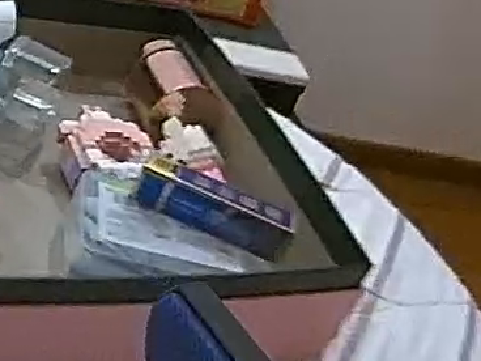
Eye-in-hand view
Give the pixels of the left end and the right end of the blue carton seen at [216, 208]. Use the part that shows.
[140, 177] and [291, 240]
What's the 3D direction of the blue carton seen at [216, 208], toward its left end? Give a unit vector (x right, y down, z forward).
(-0.92, -0.37, -0.14)
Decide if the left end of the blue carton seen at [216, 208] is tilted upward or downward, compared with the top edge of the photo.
up
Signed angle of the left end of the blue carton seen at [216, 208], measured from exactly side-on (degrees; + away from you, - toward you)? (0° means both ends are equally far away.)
-7
